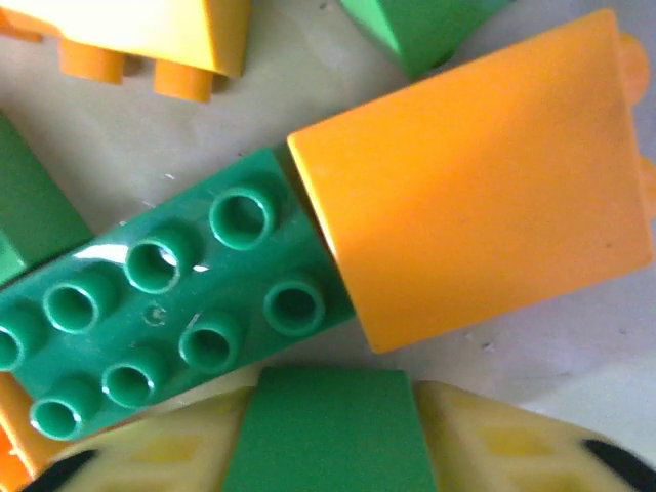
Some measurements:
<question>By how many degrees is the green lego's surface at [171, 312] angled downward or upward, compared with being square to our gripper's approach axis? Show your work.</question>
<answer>Normal (right, down, forward): (-0.04, 0.27, -0.96)
Fingers: (0.01, -0.42, 0.91)
Result: Up by 9 deg.</answer>
